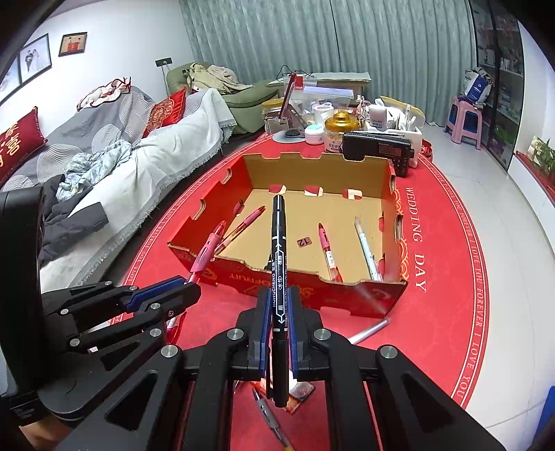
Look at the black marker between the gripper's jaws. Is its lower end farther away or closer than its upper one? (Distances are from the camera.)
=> Closer
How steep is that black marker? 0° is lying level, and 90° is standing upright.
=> 15°
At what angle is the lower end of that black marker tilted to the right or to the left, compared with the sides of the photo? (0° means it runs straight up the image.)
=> 1° to the right
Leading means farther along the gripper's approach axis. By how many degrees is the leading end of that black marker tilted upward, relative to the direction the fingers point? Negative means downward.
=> 48
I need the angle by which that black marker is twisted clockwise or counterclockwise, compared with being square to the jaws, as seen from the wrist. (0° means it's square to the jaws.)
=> 1° counterclockwise
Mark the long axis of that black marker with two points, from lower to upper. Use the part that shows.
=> (280, 407) and (277, 194)
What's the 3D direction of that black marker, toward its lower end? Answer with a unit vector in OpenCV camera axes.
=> [0.01, 0.86, -0.51]
